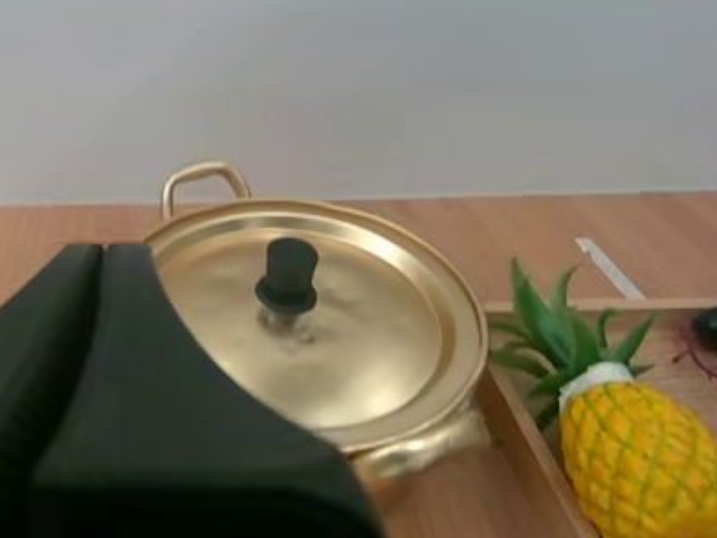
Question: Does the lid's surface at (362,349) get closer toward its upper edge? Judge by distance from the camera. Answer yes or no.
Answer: no

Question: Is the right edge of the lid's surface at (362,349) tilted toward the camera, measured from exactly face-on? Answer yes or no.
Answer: no

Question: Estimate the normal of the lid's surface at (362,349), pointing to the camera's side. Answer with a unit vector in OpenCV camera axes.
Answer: [0.14, -0.79, -0.60]

